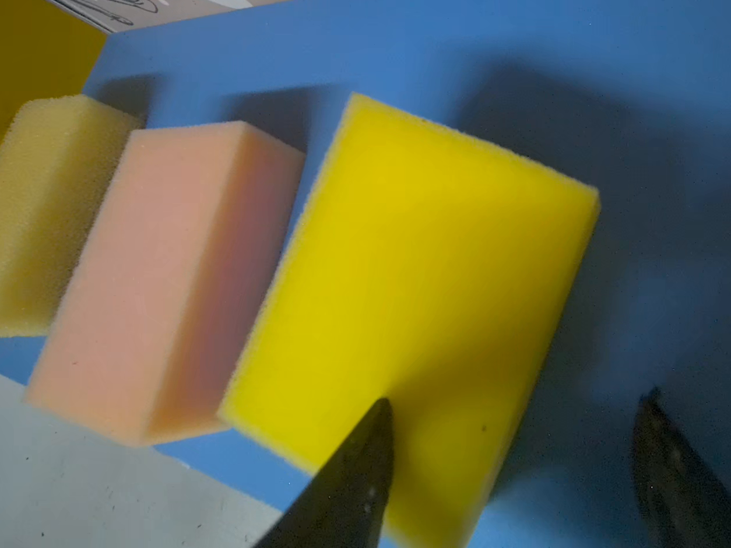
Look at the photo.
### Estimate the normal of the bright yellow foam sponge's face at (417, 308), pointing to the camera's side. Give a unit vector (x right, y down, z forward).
[-0.53, -0.08, -0.84]

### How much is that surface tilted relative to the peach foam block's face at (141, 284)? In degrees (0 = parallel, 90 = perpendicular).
9 degrees

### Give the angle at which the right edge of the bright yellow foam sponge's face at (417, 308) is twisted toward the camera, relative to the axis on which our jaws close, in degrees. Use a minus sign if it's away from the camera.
12

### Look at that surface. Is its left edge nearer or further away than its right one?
Further away

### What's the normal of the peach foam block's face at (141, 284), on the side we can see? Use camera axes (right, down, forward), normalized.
[-0.63, -0.15, -0.76]

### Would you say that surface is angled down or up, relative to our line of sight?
Up

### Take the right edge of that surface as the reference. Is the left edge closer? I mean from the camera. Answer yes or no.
No

